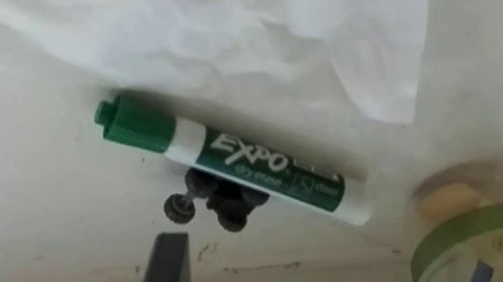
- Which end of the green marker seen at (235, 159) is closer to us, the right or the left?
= The left end
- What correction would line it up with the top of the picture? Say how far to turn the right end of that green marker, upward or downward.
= Turn it 20° upward
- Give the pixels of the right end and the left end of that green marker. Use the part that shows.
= (372, 210) and (97, 107)
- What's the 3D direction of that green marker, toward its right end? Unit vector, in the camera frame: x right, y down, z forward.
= (0.87, 0.34, 0.36)
